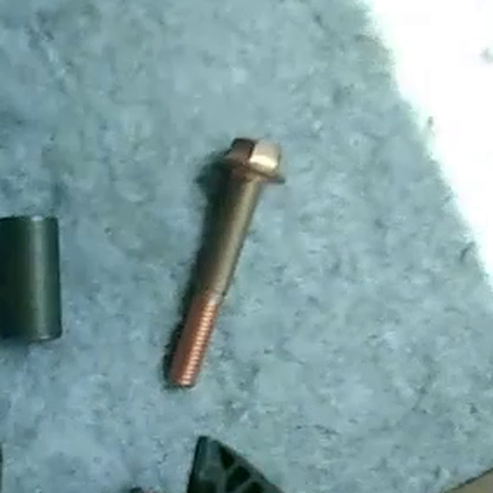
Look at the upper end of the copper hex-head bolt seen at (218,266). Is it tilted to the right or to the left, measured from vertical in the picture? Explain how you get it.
Ends: upper (259,139); lower (178,387)
Result: right
